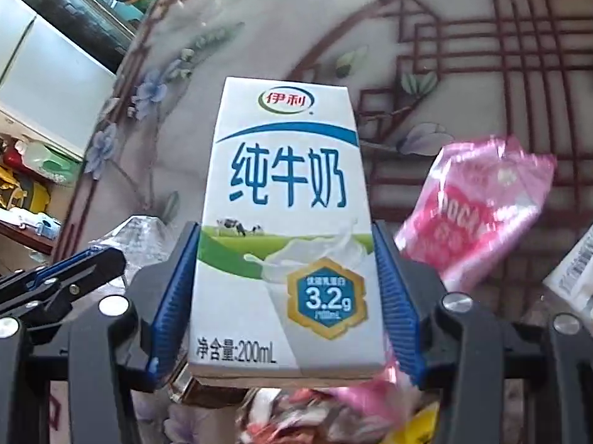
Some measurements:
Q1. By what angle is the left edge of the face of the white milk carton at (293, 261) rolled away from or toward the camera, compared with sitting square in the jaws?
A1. toward by 4 degrees

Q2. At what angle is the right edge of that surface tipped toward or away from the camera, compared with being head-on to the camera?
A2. away by 5 degrees

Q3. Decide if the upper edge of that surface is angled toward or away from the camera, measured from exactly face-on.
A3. away

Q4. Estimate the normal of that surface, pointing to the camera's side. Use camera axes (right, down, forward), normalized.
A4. x=0.09, y=-0.46, z=-0.88

